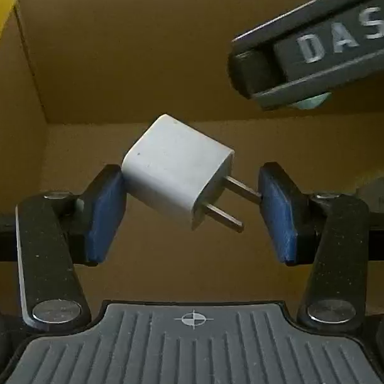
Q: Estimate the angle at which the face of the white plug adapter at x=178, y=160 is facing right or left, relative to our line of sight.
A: left by 3 deg
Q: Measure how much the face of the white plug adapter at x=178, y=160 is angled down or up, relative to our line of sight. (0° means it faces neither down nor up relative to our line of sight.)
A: up by 34 deg
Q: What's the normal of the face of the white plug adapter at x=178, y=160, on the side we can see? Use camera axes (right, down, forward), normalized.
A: [-0.02, -0.50, -0.87]
